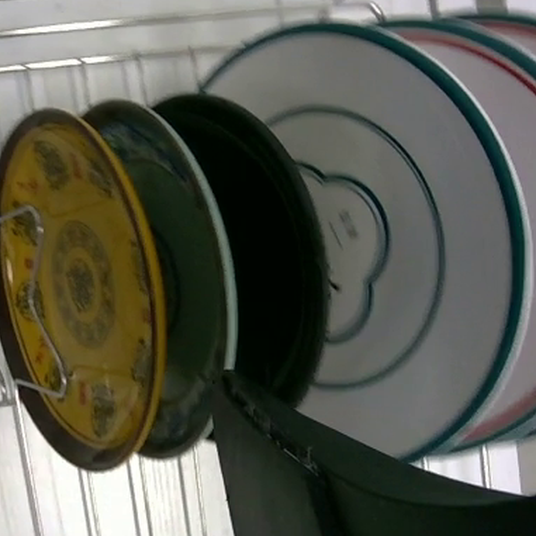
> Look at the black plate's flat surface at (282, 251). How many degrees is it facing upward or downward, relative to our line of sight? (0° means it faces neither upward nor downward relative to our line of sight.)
down by 5 degrees
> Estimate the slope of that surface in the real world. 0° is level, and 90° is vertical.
56 degrees
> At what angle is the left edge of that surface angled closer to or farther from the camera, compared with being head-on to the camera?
farther by 29 degrees
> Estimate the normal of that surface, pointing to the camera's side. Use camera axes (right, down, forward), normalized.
(-0.51, 0.10, -0.85)
